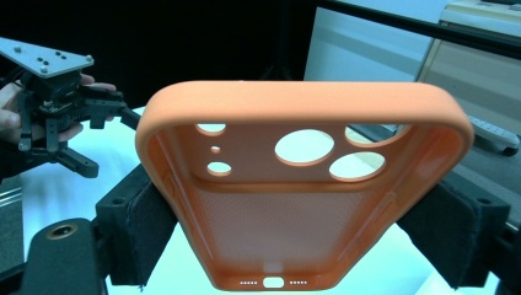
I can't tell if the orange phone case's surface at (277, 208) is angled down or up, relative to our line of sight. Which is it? Down
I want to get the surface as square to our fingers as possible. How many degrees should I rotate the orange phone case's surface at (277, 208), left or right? 0 degrees
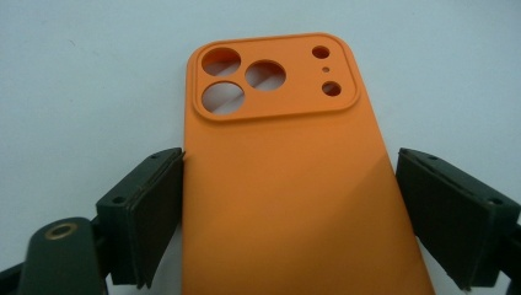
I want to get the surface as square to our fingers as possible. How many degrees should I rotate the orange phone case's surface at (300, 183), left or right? 0 degrees
